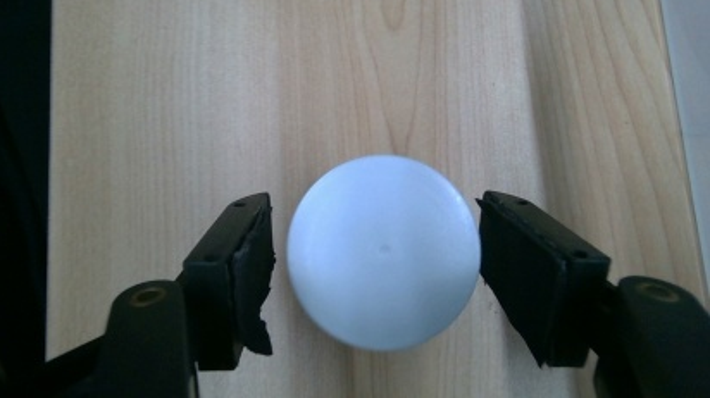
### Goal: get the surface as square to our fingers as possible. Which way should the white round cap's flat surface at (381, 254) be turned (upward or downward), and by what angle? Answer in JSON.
{"turn": "down", "degrees": 22}

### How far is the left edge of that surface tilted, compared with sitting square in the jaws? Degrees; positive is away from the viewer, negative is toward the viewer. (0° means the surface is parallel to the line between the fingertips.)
0

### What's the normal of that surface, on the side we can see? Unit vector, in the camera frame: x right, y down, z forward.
(0.03, -0.06, -1.00)

